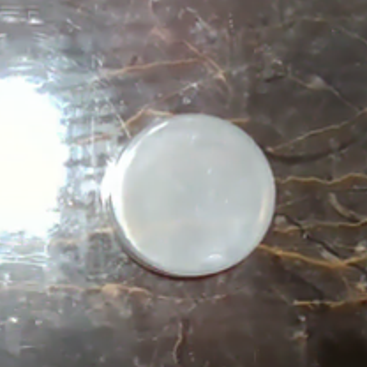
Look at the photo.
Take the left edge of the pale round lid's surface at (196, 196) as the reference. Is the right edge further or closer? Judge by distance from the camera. further
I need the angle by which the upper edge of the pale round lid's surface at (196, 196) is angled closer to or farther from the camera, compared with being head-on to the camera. 3° farther from the camera
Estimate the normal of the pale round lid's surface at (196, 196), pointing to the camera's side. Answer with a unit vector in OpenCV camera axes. x=0.16, y=-0.07, z=-0.99
